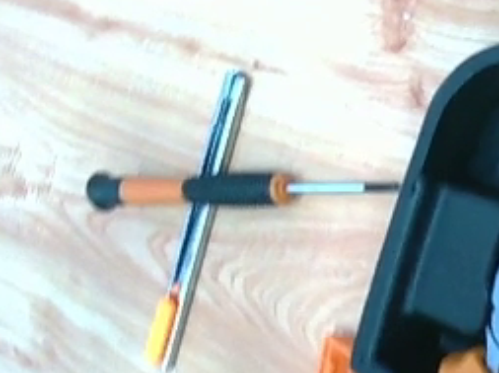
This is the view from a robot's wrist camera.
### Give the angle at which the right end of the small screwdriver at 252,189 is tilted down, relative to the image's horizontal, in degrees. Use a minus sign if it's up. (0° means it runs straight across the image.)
-1

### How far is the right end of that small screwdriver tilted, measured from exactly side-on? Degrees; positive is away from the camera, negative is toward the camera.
-41

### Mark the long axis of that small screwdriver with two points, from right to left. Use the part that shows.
399,186 and 87,192

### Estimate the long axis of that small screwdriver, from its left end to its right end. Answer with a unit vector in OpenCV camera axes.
(0.77, -0.04, -0.63)

